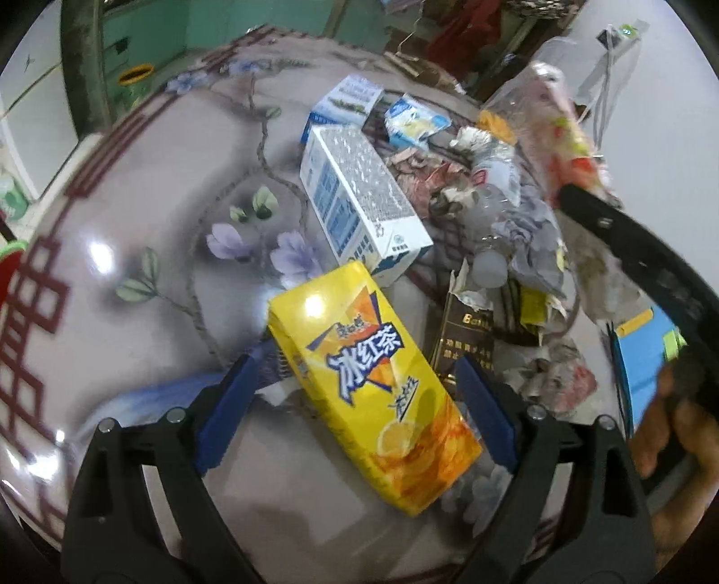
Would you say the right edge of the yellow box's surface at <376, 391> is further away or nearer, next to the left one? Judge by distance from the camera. Further away.
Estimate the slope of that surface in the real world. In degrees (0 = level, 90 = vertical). 3°.
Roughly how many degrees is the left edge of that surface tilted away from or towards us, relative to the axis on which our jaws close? 17° towards.
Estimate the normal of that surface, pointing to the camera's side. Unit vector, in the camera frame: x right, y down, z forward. (0.31, -0.38, -0.87)
